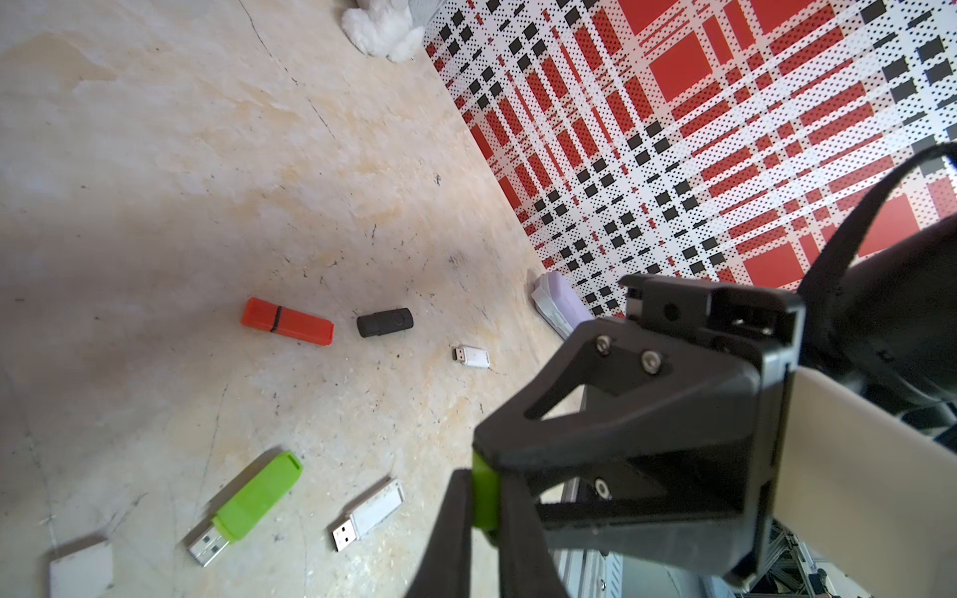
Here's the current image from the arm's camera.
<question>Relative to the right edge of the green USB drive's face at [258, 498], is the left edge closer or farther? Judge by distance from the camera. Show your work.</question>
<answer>Normal (right, down, forward): [0.76, -0.36, -0.53]
Result: Closer.</answer>
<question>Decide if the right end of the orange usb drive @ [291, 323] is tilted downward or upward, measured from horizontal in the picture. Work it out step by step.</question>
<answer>Ends: right [334, 335]; left [244, 310]
Result: Down.</answer>
